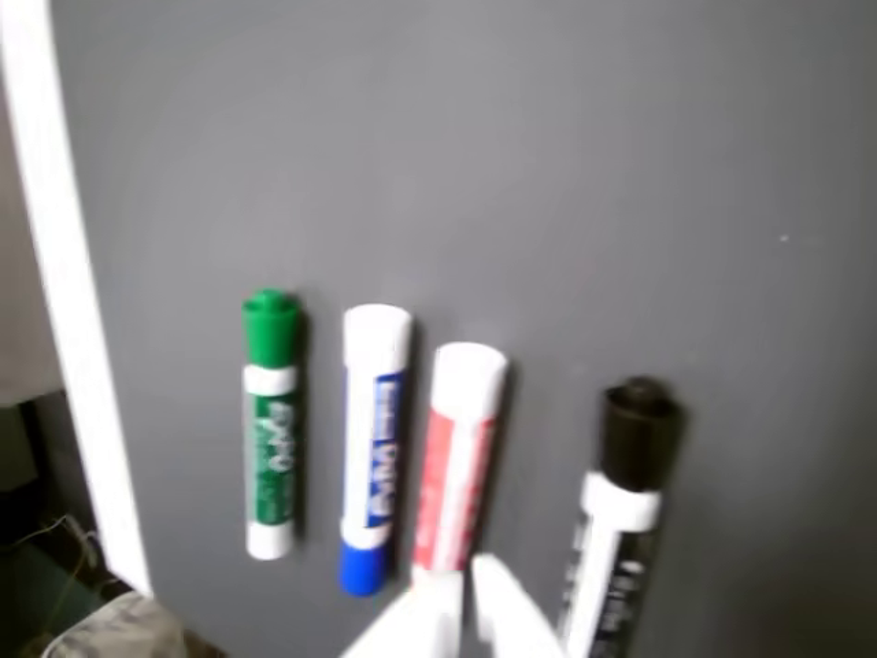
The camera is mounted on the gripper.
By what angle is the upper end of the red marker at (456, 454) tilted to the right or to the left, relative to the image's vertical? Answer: to the right by 9 deg
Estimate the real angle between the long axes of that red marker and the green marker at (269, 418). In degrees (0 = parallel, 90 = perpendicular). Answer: 2 deg
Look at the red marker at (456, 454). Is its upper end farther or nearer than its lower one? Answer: nearer
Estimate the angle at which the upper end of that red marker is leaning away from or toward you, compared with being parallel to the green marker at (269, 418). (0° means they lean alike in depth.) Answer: toward me by 2 deg
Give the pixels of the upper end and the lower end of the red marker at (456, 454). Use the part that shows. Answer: (474, 343) and (437, 581)
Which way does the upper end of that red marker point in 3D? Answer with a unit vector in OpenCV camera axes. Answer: (0.12, -0.93, -0.36)
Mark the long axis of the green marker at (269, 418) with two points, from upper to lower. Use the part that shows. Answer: (268, 290) and (270, 559)
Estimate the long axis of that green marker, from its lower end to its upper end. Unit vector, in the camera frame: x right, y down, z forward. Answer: (0.11, -0.94, -0.33)
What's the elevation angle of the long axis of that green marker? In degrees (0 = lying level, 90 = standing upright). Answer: 2 deg
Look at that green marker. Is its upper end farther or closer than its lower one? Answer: closer
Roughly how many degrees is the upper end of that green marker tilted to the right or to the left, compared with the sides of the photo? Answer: 0 deg
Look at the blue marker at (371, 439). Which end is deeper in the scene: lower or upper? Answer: the lower end
